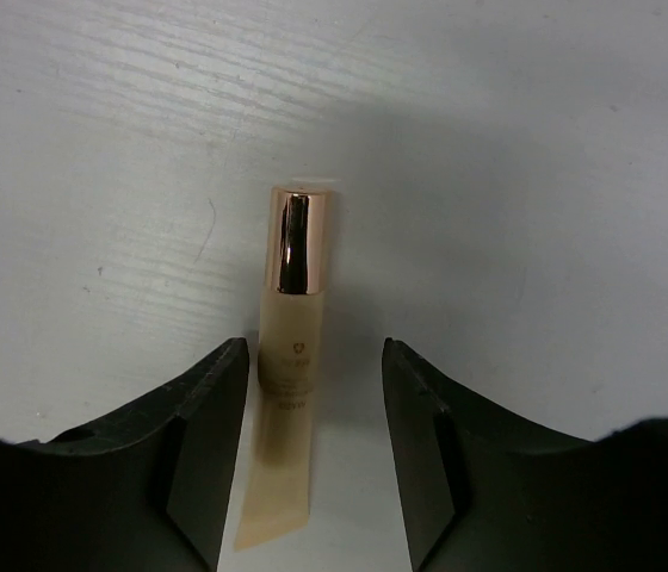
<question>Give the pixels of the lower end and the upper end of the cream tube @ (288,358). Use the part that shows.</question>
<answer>(272,551) and (302,186)</answer>
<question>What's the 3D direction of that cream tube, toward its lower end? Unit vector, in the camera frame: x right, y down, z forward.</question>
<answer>x=-0.10, y=0.95, z=0.29</answer>
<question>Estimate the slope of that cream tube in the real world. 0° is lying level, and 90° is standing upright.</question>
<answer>1°</answer>
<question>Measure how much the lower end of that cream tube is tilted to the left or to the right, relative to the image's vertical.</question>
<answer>5° to the left</answer>
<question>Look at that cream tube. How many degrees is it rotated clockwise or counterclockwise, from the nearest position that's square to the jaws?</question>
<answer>7° clockwise</answer>
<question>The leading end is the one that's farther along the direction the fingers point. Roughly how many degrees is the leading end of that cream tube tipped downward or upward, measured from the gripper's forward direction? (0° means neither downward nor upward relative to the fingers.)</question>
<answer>58° upward</answer>
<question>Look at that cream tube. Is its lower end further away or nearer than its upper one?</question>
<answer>further away</answer>
